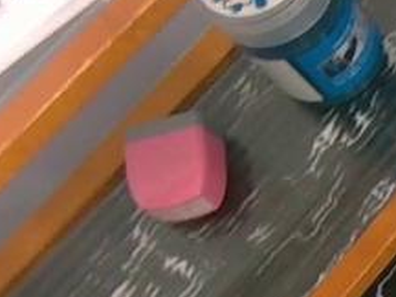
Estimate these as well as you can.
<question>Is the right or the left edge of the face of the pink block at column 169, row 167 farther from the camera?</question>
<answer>The left edge</answer>
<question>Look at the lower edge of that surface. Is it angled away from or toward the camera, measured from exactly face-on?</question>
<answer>Toward the camera</answer>
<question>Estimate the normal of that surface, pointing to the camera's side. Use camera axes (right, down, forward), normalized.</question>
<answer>[-0.54, -0.38, -0.75]</answer>
